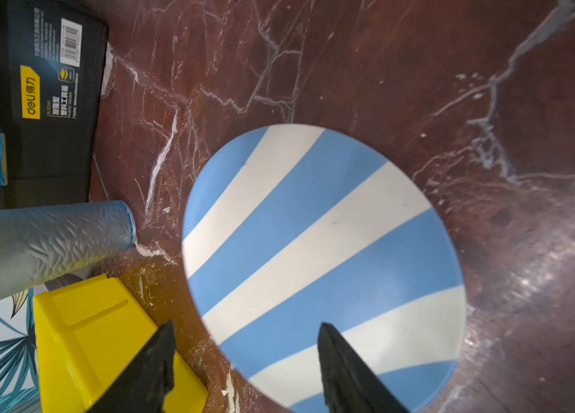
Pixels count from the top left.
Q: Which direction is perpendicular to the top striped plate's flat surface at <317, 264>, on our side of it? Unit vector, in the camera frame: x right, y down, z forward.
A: x=-0.45, y=0.17, z=-0.88
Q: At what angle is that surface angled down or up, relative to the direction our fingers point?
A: Up by 16°
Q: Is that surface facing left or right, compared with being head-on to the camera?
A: Left
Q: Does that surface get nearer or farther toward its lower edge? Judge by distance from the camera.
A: Farther
